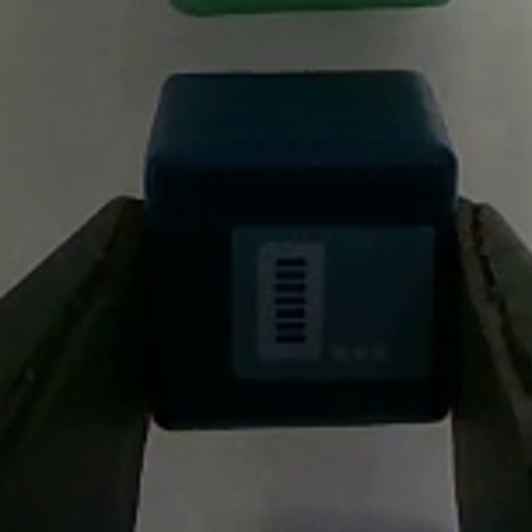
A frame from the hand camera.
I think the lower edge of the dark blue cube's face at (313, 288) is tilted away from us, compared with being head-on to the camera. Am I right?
yep
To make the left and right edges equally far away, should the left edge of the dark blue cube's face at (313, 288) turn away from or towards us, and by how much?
turn it towards us by 1°
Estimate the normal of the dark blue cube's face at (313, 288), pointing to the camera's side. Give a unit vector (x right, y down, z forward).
(-0.05, 0.34, -0.94)
